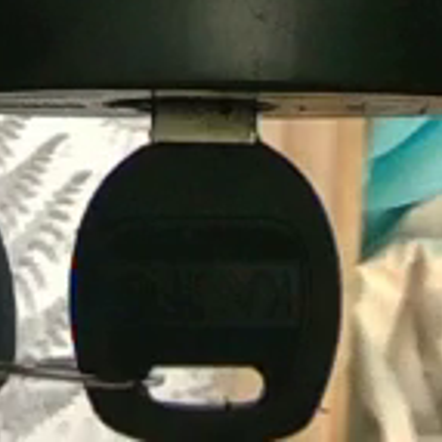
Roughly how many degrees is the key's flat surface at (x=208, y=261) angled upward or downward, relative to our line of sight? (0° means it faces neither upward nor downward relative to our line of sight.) 4 deg upward.
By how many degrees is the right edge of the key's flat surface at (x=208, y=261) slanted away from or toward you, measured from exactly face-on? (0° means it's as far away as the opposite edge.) 4 deg toward me.
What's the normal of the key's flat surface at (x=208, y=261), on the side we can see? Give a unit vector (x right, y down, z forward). (-0.06, -0.10, -0.99)
